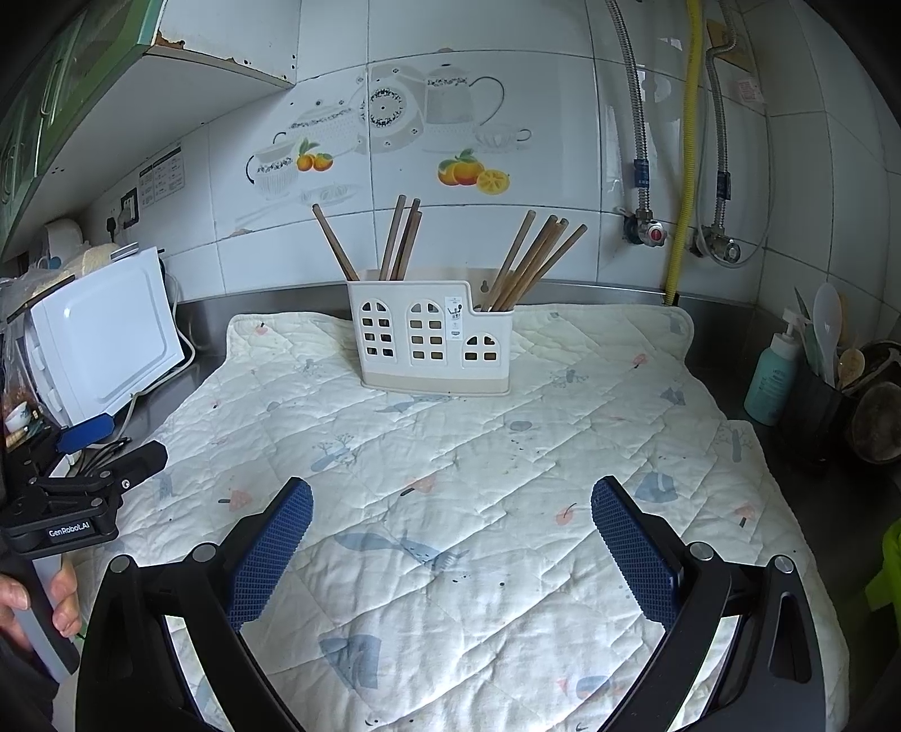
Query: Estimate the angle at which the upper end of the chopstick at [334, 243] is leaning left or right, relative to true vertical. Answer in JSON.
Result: {"direction": "left", "degrees": 20}
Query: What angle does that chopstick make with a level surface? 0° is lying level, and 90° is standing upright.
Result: 69 deg.
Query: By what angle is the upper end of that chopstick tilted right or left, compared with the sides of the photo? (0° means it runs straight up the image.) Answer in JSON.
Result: {"direction": "left", "degrees": 28}
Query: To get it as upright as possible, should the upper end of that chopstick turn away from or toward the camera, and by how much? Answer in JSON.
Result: {"turn": "away", "degrees": 5}
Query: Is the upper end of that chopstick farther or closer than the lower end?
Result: Closer.
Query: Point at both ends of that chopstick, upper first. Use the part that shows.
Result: [314, 204] and [355, 282]
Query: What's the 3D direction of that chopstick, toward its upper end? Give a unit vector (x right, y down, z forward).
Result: x=-0.33, y=-0.74, z=-0.59
